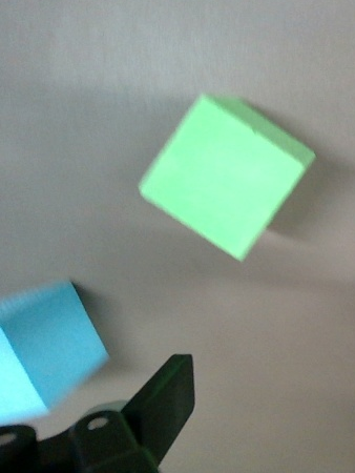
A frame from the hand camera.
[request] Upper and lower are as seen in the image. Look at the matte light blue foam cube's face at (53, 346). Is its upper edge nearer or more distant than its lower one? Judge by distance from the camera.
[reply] More distant
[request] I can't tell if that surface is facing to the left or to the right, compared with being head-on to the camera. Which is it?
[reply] Right
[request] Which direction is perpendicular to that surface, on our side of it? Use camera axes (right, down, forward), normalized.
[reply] [0.83, -0.28, -0.48]
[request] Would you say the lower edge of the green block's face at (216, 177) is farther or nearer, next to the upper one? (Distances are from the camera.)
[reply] Farther
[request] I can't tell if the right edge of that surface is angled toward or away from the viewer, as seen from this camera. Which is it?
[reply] Toward
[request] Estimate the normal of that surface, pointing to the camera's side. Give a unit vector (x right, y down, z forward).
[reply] [-0.38, 0.27, -0.88]
